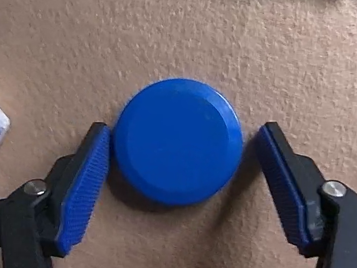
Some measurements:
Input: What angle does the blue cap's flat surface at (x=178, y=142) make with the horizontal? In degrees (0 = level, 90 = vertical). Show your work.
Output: Normal (right, down, forward): [-0.08, 0.05, -1.00]
Up: [-0.07, -0.02, -1.00]
Result: 4°.
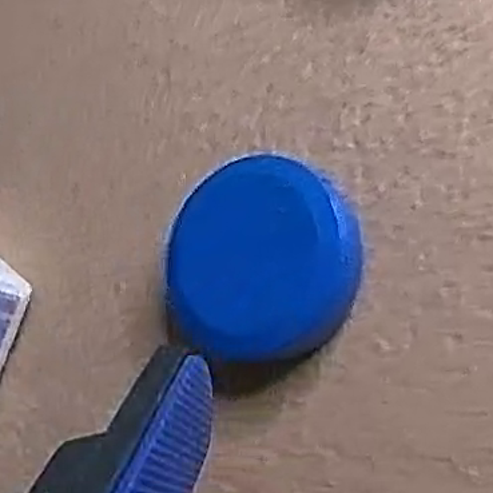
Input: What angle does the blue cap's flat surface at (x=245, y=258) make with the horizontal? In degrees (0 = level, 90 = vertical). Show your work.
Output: Normal (right, down, forward): [-0.52, -0.20, -0.83]
Up: [-0.51, -0.22, -0.83]
Result: 1°.
